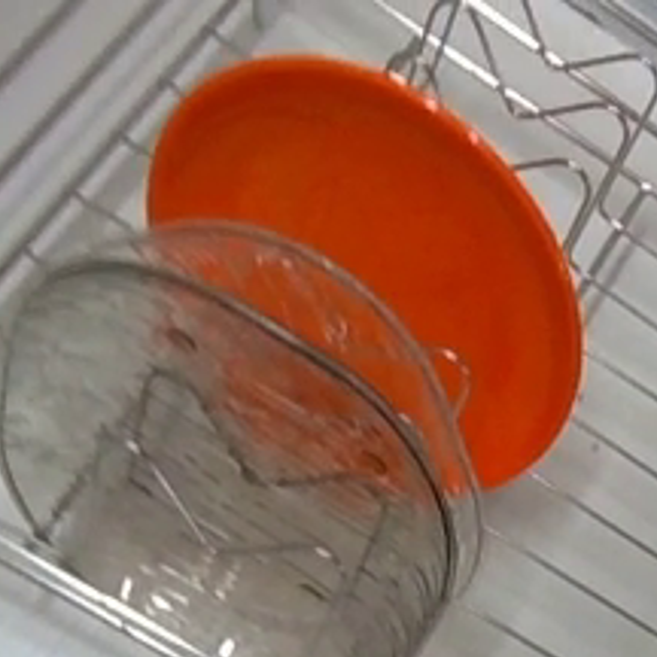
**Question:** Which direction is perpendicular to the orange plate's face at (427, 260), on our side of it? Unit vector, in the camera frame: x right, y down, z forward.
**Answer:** [-0.46, 0.48, -0.74]

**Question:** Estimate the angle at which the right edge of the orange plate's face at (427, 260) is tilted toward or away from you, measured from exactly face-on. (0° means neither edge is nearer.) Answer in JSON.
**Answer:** {"direction": "toward", "degrees": 27}

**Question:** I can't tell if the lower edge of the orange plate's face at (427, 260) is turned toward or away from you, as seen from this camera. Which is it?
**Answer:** away

